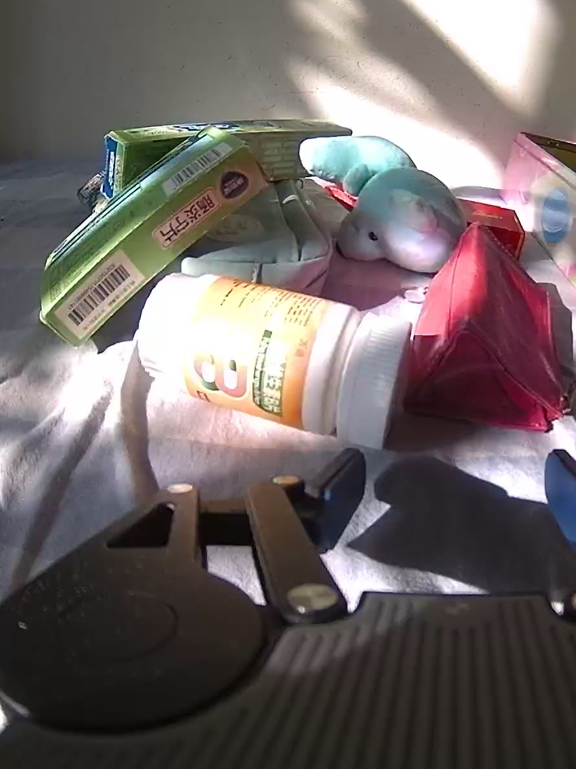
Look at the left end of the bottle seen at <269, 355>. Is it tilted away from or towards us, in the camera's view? away from us
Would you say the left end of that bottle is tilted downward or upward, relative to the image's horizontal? upward
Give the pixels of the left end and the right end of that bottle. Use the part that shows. <142, 313> and <400, 395>
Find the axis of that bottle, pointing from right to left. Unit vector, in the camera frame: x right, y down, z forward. [-0.92, -0.28, 0.28]
